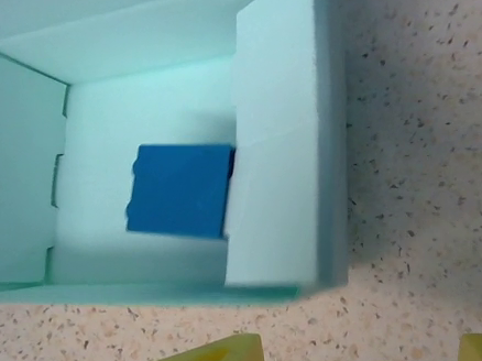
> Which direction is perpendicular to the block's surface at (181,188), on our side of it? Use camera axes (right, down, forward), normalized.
[-0.47, -0.19, -0.86]
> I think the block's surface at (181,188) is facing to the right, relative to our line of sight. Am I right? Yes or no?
No
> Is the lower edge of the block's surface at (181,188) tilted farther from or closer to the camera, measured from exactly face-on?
Closer to the camera
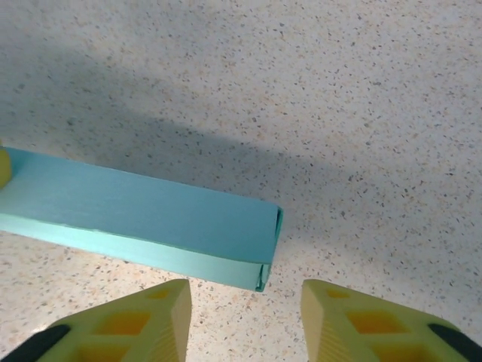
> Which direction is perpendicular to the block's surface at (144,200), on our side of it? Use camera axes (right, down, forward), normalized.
[0.09, -0.72, -0.69]
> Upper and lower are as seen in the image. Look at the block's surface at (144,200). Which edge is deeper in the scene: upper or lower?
The upper edge
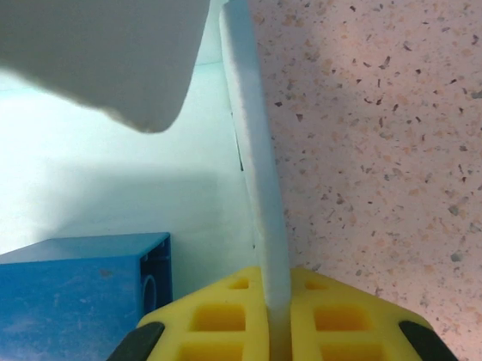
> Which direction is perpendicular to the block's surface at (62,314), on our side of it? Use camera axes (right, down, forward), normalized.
[-0.05, 0.12, -0.99]
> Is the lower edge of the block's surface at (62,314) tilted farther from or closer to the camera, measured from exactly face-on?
Farther from the camera
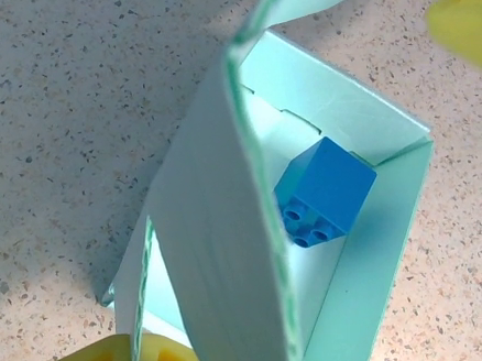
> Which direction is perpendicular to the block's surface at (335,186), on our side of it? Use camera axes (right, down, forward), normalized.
[0.34, -0.28, -0.90]
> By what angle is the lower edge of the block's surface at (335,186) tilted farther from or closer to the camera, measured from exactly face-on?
Closer to the camera by 18°
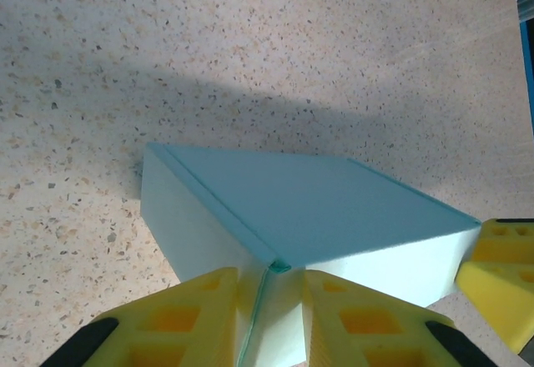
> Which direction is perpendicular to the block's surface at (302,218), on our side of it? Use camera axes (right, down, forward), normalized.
[0.25, -0.91, -0.33]
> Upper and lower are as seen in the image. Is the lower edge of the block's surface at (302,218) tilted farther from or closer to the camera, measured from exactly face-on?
Closer to the camera
